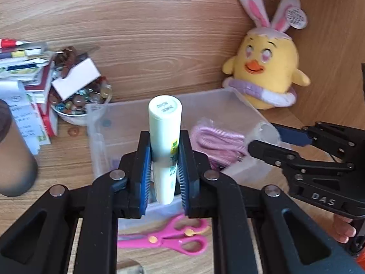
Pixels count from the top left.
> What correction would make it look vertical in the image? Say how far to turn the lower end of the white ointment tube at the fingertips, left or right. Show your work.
Ends: lower <166, 204>; upper <164, 95>
Result: turn it left by 1 deg
